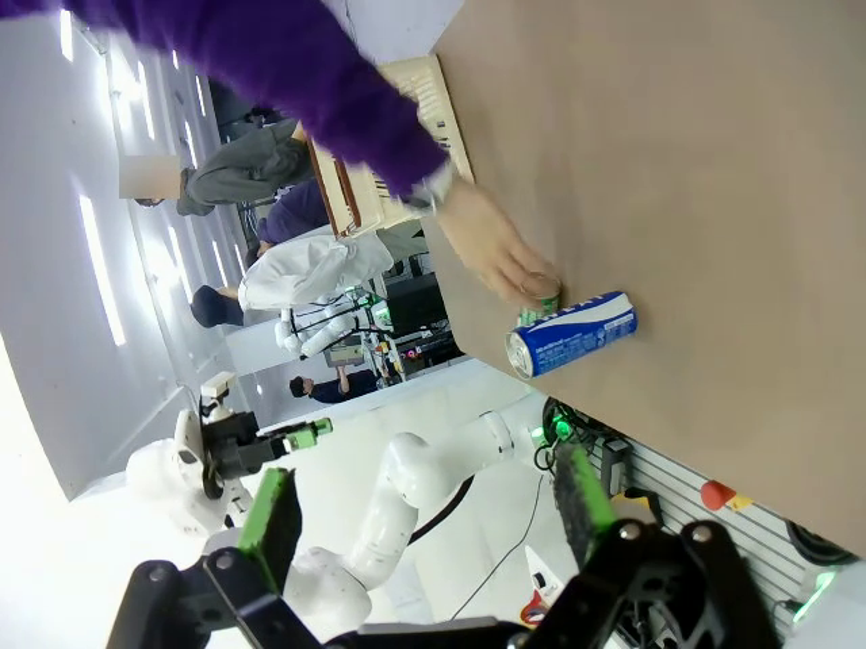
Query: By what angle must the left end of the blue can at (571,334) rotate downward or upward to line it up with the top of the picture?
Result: Turn it up by 25°
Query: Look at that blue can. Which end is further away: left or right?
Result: Right
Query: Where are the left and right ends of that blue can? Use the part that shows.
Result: (510,362) and (632,306)
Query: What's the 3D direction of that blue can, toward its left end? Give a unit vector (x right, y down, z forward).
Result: (-0.91, 0.37, -0.20)
